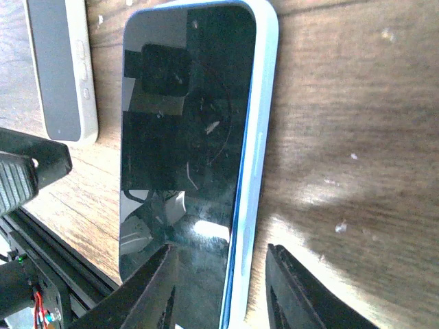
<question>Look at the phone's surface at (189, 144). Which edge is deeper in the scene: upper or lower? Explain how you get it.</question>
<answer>Normal (right, down, forward): [-0.57, 0.17, -0.80]
Result: lower</answer>
